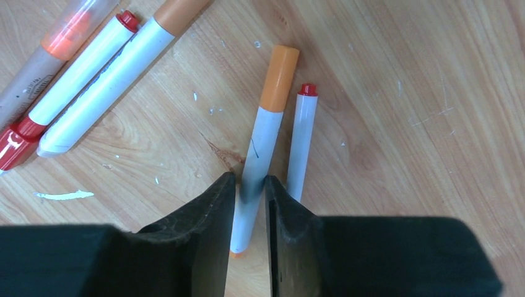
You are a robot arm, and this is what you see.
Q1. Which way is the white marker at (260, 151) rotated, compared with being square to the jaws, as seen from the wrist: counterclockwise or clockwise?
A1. CW.

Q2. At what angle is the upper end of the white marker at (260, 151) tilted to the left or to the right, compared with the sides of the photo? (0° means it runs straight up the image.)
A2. Right by 14°.

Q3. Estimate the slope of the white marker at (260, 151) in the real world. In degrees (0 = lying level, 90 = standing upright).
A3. 1°.

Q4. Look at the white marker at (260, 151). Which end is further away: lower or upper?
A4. Lower.

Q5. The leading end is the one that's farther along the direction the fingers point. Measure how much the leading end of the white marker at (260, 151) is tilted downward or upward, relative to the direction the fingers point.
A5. Up by 60°.

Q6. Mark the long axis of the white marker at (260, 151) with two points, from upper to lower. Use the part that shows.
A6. (287, 46) and (234, 257)

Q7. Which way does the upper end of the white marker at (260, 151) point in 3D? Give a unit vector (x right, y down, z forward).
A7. x=0.23, y=-0.91, z=-0.33

